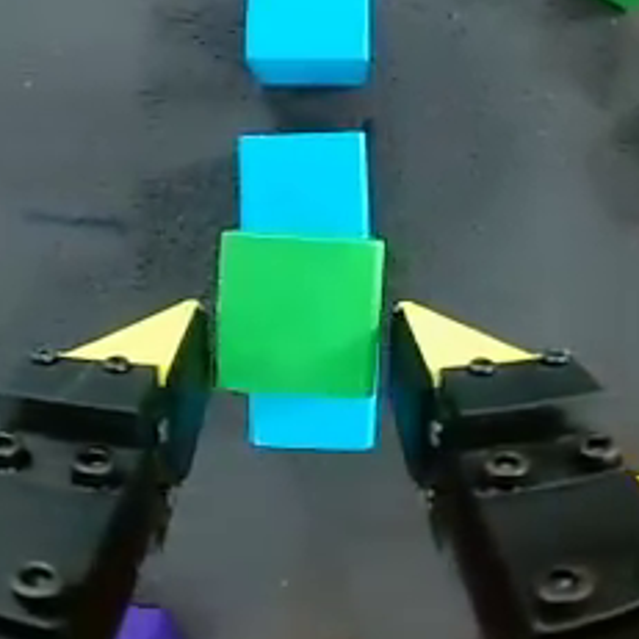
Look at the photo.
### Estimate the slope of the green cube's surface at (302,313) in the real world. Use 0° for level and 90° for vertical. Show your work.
Normal (right, down, forward): [-0.02, 0.16, -0.99]
Up: [-0.01, 0.20, -0.98]
Result: 2°

